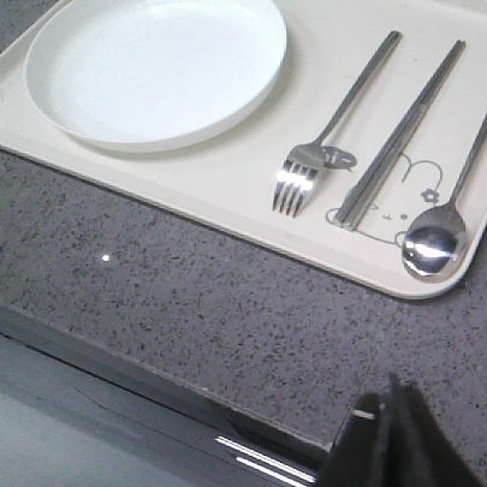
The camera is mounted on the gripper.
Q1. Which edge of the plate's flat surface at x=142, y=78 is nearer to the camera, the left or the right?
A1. Right

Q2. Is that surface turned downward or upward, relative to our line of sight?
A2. Up

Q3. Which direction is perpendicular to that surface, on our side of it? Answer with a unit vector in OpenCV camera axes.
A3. [-0.21, -0.55, -0.81]

